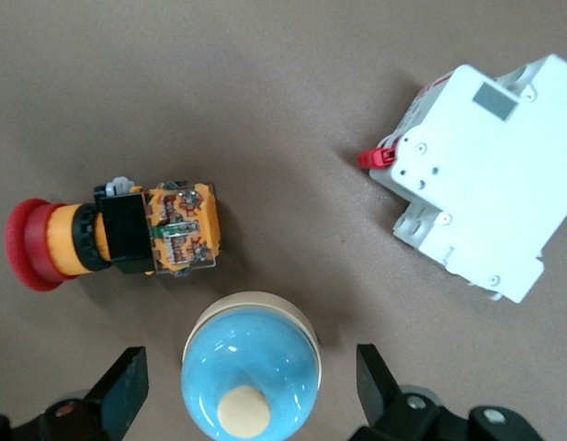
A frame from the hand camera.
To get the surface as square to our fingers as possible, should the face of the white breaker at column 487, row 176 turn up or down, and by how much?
turn it 1 degree up

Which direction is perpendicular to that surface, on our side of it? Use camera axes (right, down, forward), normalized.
x=-0.02, y=0.14, z=-0.99

